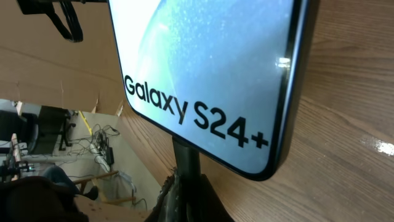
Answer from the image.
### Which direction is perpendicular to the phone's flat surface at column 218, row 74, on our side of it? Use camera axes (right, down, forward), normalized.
x=-0.62, y=0.28, z=-0.73

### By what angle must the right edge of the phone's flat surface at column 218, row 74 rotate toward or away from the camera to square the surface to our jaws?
Turn it away from the camera by 39 deg.

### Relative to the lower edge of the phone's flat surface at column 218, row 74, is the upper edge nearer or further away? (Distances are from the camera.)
Nearer.

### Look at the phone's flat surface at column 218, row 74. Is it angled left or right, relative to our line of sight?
Left.

